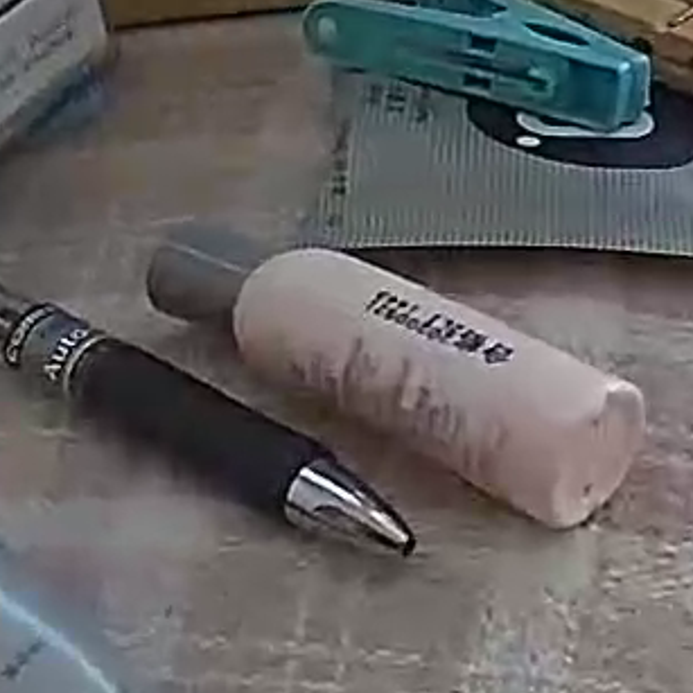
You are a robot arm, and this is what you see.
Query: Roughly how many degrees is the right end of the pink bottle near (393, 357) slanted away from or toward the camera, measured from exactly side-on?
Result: 36 degrees toward the camera
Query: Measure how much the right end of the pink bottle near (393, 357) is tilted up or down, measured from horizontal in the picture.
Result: 27 degrees down
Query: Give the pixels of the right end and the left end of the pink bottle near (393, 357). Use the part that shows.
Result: (620, 483) and (159, 245)
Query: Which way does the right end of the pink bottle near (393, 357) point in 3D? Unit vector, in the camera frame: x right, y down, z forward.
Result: [0.71, 0.39, -0.59]
